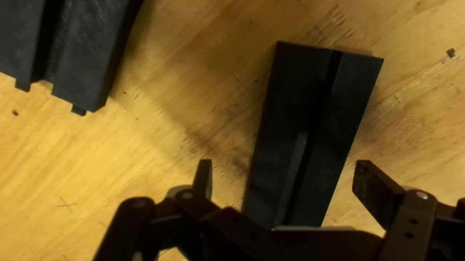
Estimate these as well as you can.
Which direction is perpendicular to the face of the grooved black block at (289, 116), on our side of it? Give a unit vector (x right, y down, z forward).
x=-0.07, y=0.37, z=-0.92
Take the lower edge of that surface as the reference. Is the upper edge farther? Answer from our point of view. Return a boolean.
false
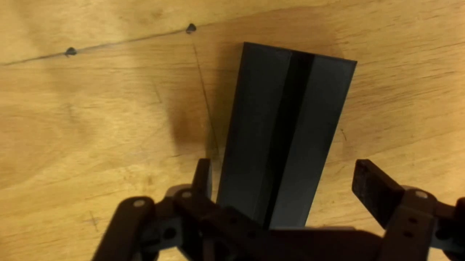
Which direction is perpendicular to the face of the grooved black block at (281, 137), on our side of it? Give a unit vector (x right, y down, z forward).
x=0.07, y=0.33, z=-0.94
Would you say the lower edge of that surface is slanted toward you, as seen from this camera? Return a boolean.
false
